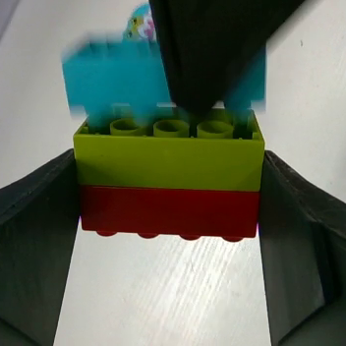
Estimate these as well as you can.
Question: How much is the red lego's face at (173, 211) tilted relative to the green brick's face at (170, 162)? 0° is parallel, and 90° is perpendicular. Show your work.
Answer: Normal (right, down, forward): (-0.10, 0.49, -0.86)
Other normal: (-0.09, 0.49, -0.87)
Result: 1 degree

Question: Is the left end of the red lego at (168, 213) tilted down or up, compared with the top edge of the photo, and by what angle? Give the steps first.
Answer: Ends: left (77, 210); right (259, 215)
Result: 1 degree up

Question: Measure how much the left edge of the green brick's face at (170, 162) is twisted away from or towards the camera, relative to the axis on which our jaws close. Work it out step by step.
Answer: Normal (right, down, forward): (-0.09, 0.49, -0.87)
Line between the fingertips: (1.00, 0.01, -0.02)
Result: 4 degrees away

